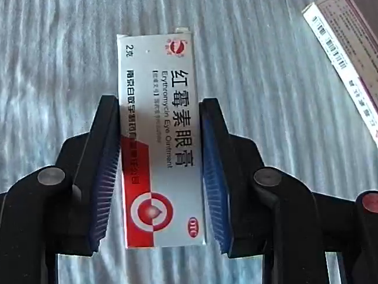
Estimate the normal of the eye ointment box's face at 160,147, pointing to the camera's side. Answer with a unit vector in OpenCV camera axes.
[0.03, 0.01, -1.00]
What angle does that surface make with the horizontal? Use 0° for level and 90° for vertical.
6 deg
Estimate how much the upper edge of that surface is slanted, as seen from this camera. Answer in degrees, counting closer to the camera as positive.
1
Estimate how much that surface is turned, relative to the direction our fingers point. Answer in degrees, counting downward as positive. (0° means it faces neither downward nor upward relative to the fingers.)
-35
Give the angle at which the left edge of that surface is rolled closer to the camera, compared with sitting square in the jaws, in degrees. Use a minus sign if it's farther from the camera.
-3
